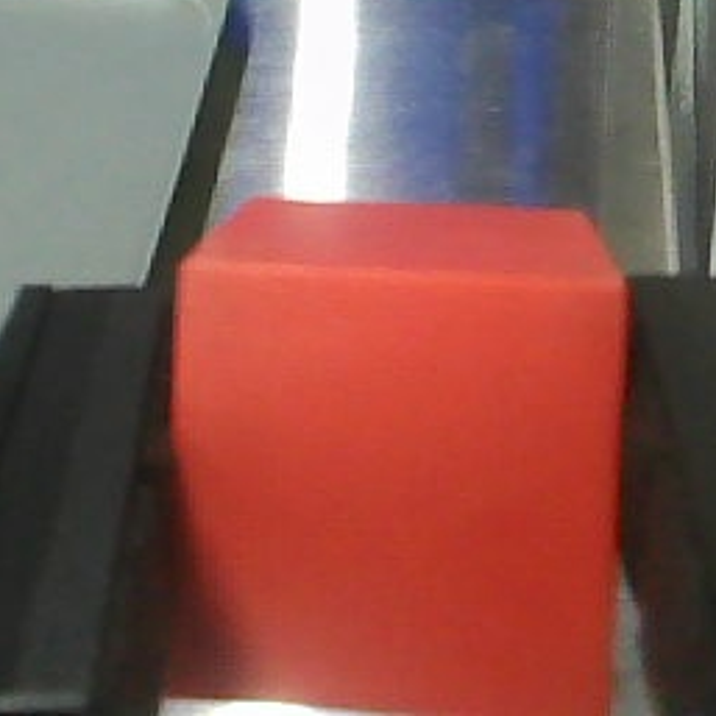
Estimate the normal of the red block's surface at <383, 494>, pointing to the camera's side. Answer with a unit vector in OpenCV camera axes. [-0.03, 0.38, -0.92]
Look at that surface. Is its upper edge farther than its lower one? Nope.
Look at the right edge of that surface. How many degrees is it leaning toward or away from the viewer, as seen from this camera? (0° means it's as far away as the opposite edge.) Toward the viewer by 1°.
